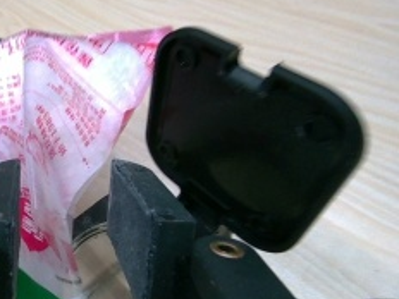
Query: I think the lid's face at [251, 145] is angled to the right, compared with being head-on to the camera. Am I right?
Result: nope
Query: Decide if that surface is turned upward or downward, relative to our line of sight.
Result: down
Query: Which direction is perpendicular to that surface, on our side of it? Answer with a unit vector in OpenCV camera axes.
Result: [-0.67, 0.45, -0.59]
